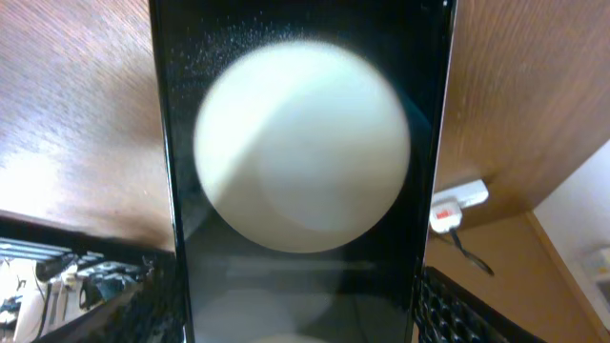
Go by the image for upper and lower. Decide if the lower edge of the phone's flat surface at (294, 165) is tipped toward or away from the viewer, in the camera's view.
away from the viewer
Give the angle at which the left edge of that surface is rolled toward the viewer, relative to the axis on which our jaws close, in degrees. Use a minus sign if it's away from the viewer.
1
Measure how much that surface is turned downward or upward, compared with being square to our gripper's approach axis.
upward by 10°
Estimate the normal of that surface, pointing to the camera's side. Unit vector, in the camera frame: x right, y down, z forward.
[0.02, 0.28, -0.96]
